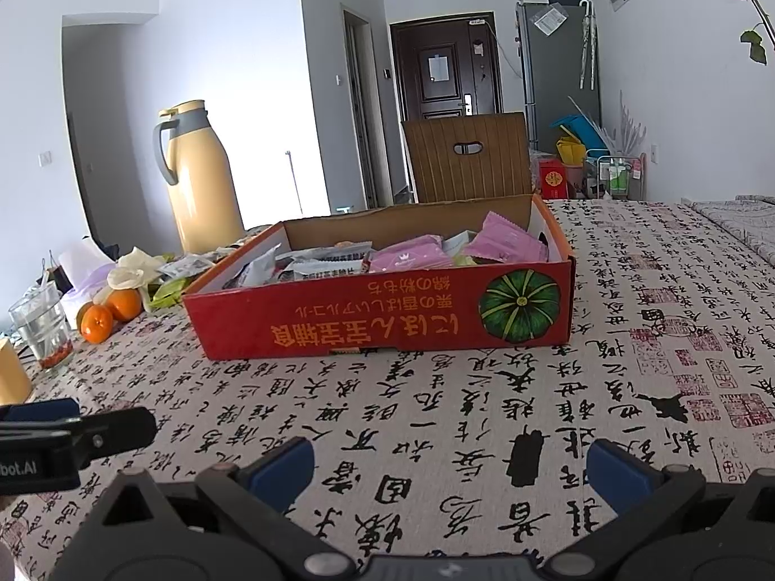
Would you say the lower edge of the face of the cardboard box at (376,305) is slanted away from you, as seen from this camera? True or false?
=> true
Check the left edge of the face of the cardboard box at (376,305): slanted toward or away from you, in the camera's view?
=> away from me
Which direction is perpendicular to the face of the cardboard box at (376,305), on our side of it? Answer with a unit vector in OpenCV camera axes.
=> [-0.19, 0.47, -0.86]
